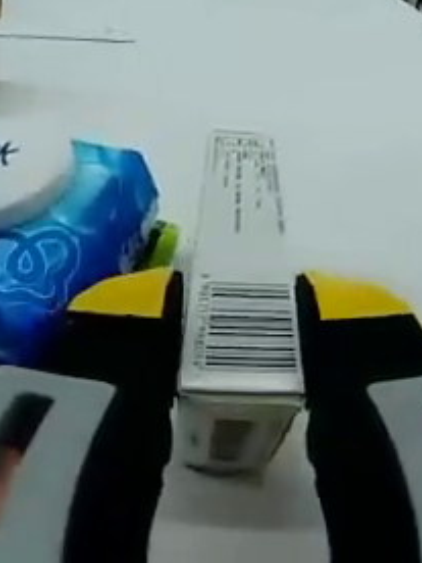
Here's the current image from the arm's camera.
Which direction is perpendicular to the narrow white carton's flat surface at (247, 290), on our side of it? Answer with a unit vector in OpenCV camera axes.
x=0.03, y=-0.66, z=-0.75
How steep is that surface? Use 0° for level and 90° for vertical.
2°
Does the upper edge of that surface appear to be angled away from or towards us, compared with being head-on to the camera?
away from us
